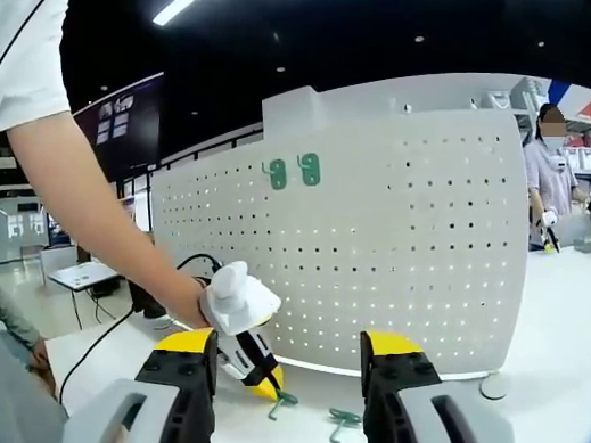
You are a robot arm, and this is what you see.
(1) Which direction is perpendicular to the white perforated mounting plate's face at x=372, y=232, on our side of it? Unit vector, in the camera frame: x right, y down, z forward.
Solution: [-0.44, 0.08, -0.89]
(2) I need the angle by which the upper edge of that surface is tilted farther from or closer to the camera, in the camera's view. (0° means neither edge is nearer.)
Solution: 7 degrees closer
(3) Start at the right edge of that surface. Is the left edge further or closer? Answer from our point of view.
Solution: Further
